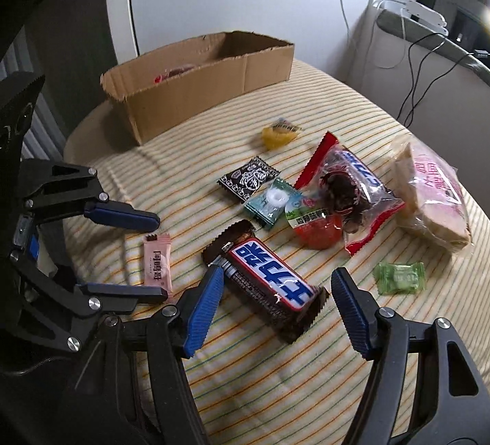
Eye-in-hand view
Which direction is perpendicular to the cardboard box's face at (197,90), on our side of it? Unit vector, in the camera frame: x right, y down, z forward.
[0.67, 0.70, -0.26]
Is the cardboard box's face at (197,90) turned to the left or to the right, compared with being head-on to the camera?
Right
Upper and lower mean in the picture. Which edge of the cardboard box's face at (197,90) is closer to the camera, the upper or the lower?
Upper
